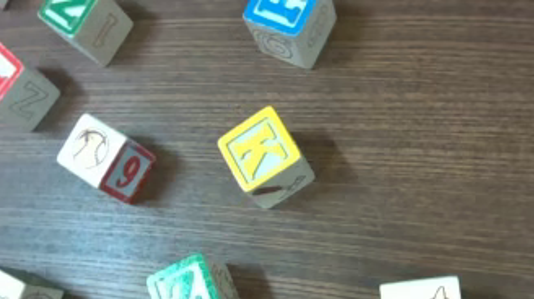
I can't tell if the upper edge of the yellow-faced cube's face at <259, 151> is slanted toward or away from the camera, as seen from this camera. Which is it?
Away from the camera.

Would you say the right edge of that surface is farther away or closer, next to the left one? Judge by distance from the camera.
Closer.

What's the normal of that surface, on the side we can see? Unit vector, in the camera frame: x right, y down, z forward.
(-0.30, -0.33, -0.89)

